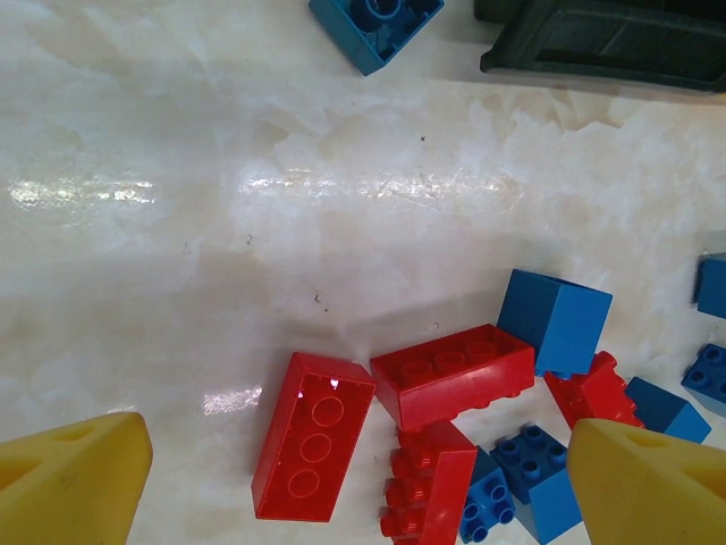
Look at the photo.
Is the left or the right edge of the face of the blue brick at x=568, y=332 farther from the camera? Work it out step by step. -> Normal (right, down, forward): x=0.30, y=0.20, z=-0.93
Result: Right.
